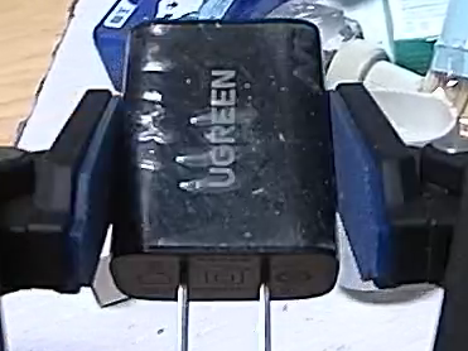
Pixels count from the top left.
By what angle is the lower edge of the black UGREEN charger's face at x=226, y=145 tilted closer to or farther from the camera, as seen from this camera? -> 33 degrees closer
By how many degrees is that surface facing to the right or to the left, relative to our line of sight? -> 1 degree right
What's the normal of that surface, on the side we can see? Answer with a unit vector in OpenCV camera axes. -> [0.02, -0.52, -0.86]
